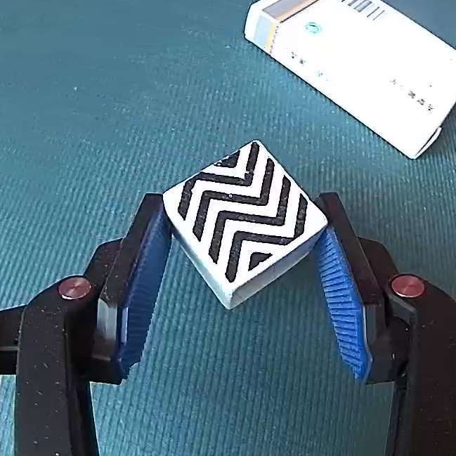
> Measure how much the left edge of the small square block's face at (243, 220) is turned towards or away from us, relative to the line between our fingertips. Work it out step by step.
Normal (right, down, forward): [-0.01, -0.36, -0.93]
Line between the fingertips: [1.00, 0.01, -0.02]
Result: 1 degree towards
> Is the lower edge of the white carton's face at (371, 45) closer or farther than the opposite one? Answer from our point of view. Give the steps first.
Normal (right, down, forward): [0.10, -0.39, -0.92]
Result: closer
